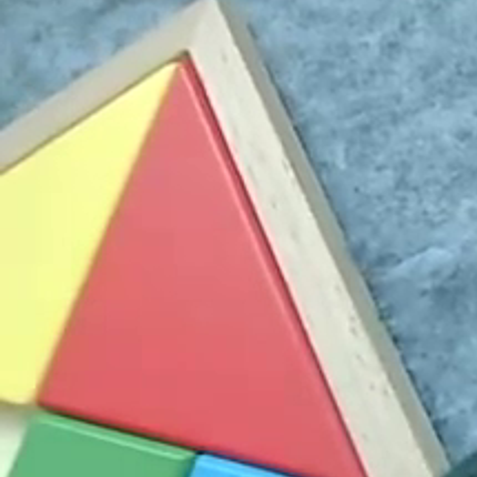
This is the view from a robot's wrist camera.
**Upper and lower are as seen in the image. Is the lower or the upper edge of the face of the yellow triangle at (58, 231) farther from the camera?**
upper

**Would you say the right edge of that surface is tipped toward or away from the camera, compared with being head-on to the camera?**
toward

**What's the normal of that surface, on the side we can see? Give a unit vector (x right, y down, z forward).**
(-0.62, -0.31, -0.72)

